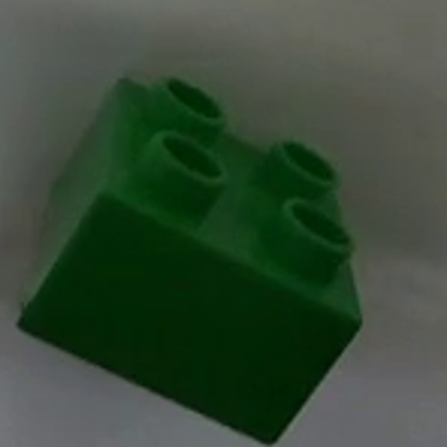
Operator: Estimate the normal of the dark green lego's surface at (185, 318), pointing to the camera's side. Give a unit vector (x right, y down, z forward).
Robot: x=-0.06, y=0.45, z=-0.89
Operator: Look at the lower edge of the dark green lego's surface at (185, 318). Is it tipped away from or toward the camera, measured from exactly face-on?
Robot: Away from the camera.
